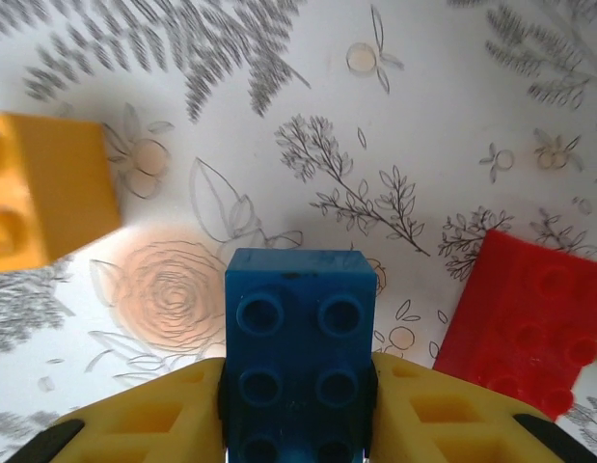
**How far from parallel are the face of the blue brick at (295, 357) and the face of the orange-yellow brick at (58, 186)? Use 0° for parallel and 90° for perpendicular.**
89°.

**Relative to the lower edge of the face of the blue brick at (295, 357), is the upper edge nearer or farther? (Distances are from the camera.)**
Nearer.

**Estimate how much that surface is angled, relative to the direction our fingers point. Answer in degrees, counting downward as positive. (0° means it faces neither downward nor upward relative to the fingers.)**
-18

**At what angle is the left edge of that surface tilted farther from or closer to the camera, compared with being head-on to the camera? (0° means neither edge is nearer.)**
0°.

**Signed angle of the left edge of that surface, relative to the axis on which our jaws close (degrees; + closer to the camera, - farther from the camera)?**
-1

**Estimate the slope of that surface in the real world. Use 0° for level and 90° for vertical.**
6°.

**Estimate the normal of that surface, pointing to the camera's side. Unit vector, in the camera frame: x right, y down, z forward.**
[0.00, 0.13, -0.99]

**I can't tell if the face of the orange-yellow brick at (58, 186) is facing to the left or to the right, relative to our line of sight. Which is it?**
Right.

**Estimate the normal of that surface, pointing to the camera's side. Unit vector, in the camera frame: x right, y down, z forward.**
[1.00, -0.10, 0.01]

